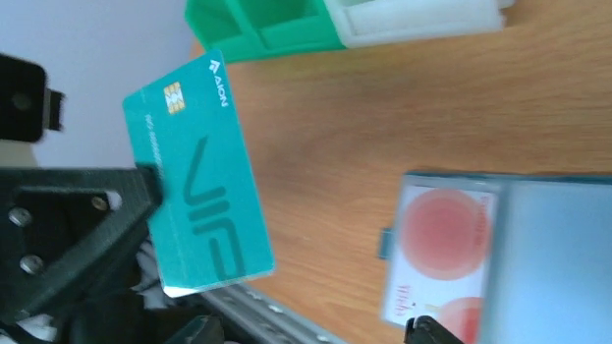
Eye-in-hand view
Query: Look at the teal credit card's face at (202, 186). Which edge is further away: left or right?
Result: Left.
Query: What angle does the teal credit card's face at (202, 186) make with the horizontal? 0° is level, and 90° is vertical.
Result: 28 degrees.
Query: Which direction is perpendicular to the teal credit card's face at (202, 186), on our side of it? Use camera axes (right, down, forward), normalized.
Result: [-0.42, -0.05, -0.91]
